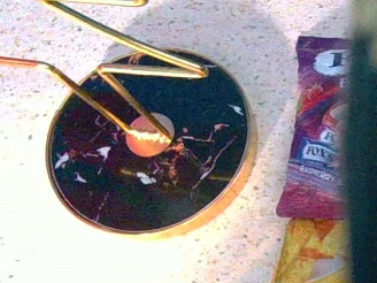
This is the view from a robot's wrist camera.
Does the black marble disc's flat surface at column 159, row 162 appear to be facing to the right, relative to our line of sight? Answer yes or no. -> no
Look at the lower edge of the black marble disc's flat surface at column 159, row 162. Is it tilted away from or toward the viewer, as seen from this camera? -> toward
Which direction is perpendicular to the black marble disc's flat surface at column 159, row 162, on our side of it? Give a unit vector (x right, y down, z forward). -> x=-0.33, y=-0.37, z=-0.87
